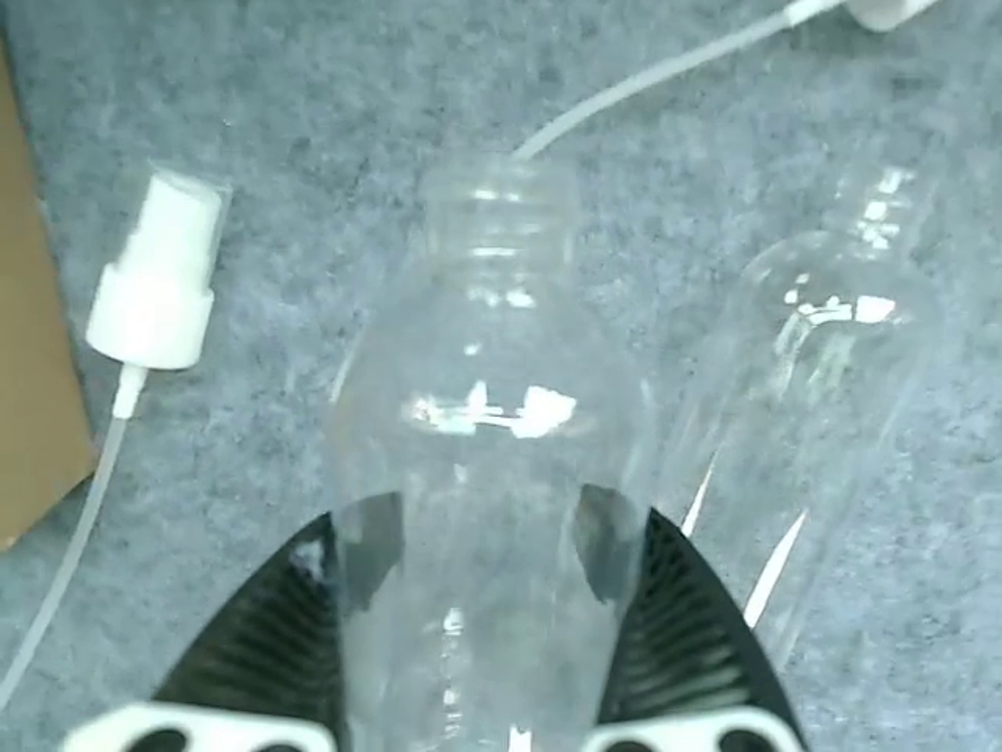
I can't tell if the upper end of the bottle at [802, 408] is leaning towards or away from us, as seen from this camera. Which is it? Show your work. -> Ends: upper [885, 159]; lower [724, 644]
Axis, lower to upper (right, down, forward): [0.19, -0.94, -0.27]
Result: Towards us
